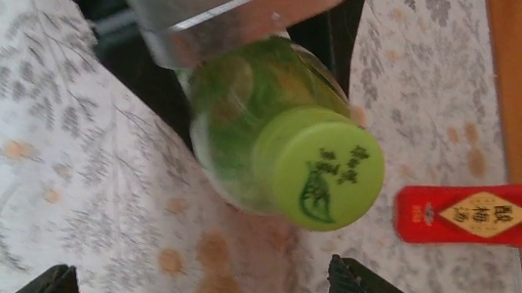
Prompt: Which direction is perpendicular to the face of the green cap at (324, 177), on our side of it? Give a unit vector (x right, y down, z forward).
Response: [0.25, 0.26, -0.93]

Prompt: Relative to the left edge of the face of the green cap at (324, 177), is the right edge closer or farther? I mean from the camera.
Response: Farther

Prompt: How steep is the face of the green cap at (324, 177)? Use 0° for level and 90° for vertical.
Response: 30°

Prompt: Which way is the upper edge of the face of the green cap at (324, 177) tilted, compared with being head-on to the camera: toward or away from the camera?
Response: Toward

